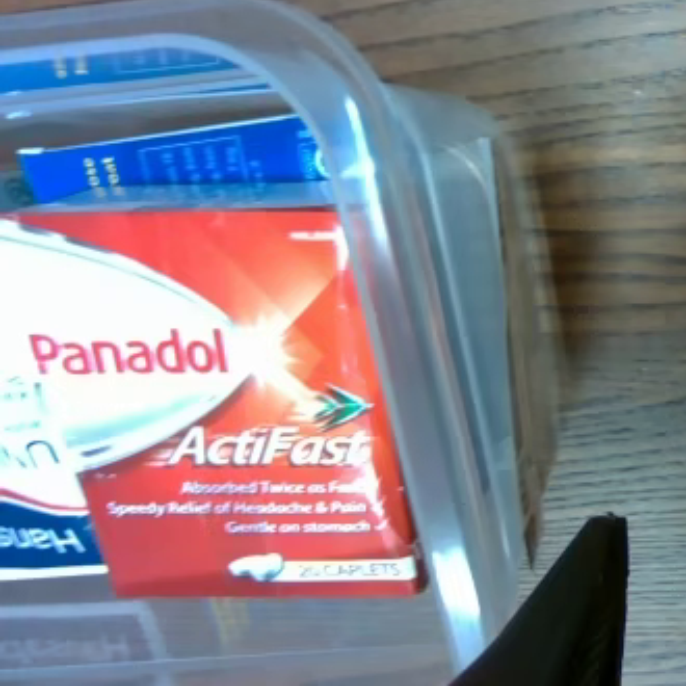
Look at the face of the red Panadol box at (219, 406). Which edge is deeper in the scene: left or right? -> Left
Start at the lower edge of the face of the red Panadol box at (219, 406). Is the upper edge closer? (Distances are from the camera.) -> Yes
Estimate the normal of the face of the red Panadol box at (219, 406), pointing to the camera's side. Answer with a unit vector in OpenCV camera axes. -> [-0.45, 0.32, -0.83]
